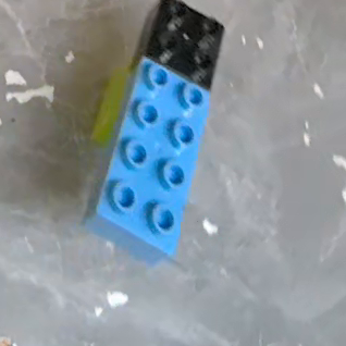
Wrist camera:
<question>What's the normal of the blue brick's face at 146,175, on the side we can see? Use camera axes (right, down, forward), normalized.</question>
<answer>(0.37, -0.28, -0.89)</answer>
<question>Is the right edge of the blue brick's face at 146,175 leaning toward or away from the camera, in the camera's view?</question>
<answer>Away from the camera.</answer>
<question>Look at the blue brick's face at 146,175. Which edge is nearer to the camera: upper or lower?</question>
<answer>The lower edge.</answer>
